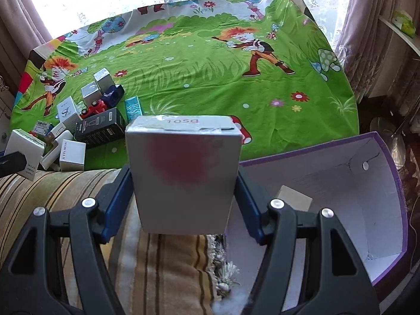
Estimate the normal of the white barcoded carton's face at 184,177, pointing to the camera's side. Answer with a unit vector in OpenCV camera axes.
x=0.10, y=0.50, z=-0.86

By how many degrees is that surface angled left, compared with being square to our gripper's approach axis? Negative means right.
2

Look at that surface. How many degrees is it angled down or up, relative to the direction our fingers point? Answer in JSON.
{"direction": "down", "degrees": 3}

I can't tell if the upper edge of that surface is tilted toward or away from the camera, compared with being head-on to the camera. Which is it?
toward

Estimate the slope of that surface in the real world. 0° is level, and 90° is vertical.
59°

